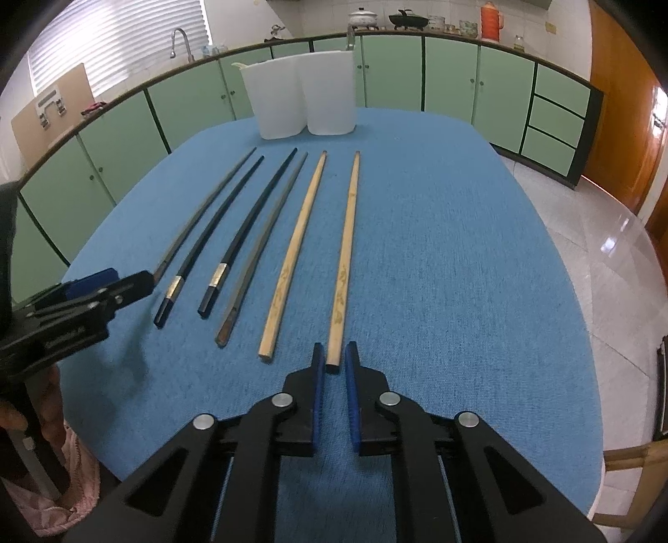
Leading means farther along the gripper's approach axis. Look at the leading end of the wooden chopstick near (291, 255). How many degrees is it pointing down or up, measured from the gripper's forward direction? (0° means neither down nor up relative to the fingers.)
up by 38 degrees
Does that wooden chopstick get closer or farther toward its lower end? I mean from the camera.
closer
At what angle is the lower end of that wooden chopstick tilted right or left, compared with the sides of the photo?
left by 16 degrees
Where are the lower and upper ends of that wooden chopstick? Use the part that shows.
(263, 360) and (325, 151)
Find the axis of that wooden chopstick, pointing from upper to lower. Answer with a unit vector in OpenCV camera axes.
(-0.11, 0.76, -0.64)
